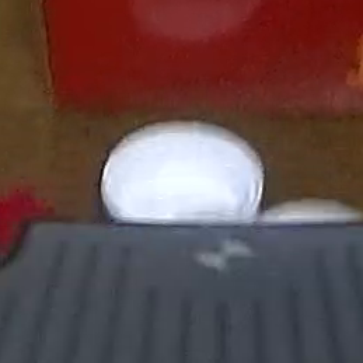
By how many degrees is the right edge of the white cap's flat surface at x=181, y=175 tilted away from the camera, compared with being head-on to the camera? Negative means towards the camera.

3

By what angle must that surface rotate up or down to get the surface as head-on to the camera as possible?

Turn it down by 38°.

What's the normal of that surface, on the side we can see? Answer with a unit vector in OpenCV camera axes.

[0.04, -0.62, -0.79]

